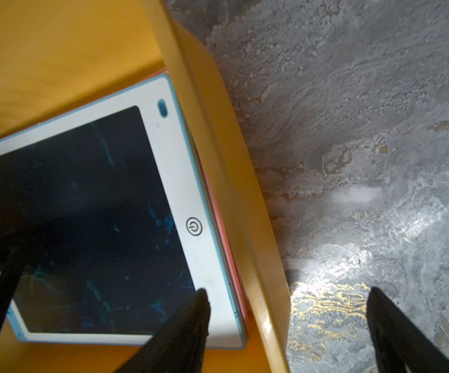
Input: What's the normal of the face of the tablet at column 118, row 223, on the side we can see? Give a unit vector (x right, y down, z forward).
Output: [-0.51, 0.22, -0.83]
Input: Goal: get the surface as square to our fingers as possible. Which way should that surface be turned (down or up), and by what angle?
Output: turn it 14 degrees down
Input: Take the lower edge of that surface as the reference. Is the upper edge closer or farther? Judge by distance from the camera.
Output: closer
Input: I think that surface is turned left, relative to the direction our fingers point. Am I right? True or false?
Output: true
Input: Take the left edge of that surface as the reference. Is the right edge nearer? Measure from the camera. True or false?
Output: true
